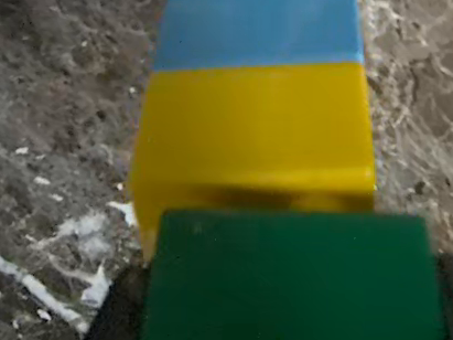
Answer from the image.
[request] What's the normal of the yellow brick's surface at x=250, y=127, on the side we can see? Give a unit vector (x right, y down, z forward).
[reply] [-0.12, -0.56, -0.82]
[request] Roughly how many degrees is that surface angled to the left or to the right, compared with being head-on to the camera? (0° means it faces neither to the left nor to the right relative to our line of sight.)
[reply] left by 7°
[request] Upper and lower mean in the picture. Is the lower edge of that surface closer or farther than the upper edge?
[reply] closer
